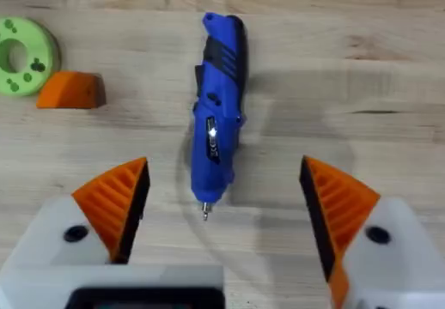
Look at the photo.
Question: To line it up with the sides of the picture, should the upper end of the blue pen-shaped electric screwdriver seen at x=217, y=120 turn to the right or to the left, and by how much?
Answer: turn it left by 8 degrees

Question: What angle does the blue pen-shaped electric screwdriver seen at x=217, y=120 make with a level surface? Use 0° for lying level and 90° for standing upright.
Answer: 4 degrees

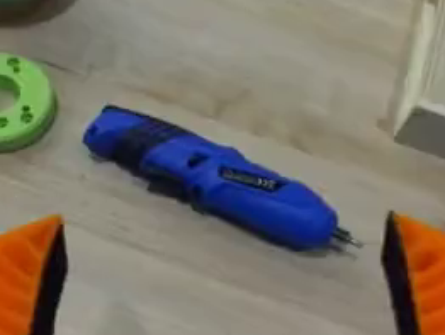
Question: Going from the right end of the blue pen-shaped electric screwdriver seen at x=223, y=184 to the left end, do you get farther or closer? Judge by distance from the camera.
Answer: farther

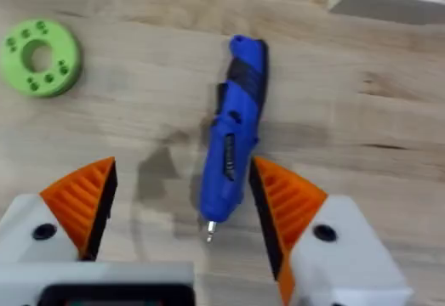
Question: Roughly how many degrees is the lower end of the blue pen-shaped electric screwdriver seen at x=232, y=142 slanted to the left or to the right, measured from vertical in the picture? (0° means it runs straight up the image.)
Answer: left by 13 degrees

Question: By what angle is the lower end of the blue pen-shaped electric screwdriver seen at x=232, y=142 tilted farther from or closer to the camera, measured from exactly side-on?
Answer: closer by 6 degrees

